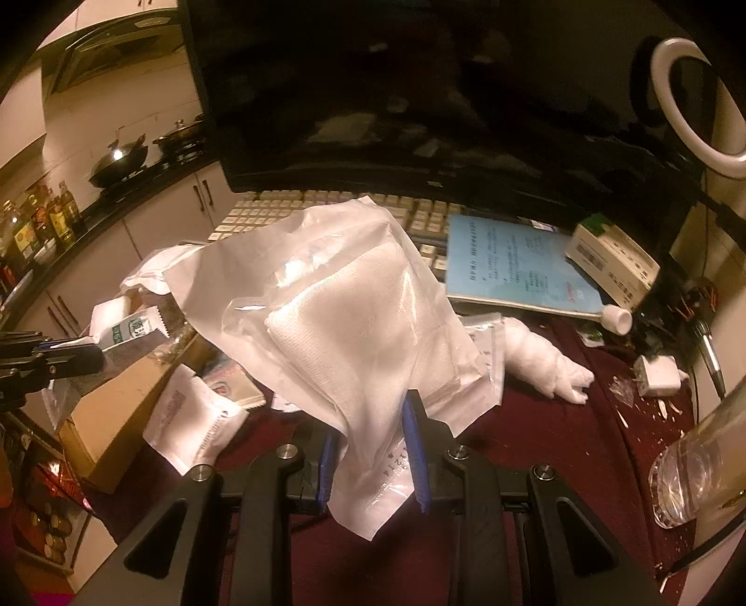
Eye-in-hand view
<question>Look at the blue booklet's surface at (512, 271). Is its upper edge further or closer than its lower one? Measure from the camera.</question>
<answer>further</answer>
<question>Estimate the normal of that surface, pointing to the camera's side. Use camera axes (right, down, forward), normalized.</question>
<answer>x=-0.13, y=-0.49, z=-0.86</answer>
